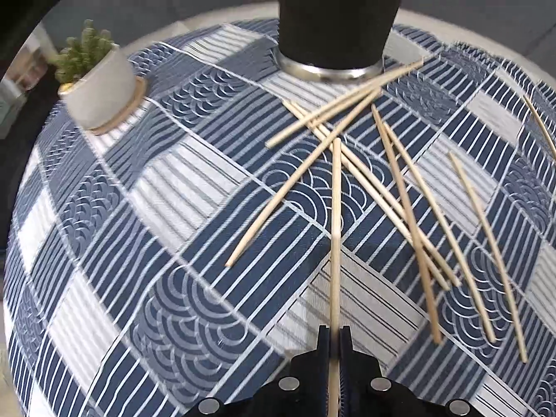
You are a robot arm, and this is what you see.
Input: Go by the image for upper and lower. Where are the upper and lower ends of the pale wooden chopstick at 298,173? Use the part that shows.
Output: 379,89 and 226,266
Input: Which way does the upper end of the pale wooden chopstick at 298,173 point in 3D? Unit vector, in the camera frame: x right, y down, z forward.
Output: [0.58, -0.75, 0.32]
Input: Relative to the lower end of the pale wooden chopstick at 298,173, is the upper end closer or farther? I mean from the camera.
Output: farther
